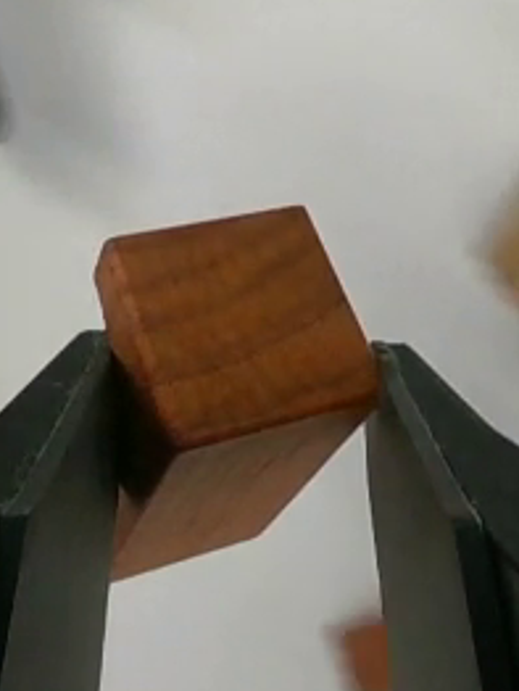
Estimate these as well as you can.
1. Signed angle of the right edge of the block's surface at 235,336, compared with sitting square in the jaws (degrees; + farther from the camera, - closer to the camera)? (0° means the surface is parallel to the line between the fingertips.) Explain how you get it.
Normal (right, down, forward): (0.19, -0.47, -0.86)
Line between the fingertips: (1.00, -0.01, 0.01)
Result: 11
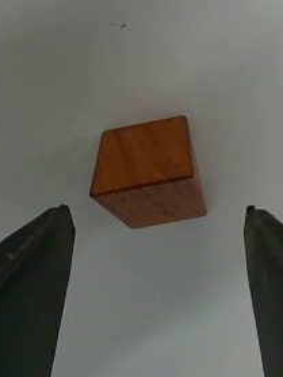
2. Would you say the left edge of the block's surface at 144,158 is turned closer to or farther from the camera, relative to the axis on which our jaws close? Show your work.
Normal (right, down, forward): (-0.22, -0.81, -0.55)
Line between the fingertips: (1.00, -0.01, -0.07)
Result: farther from the camera
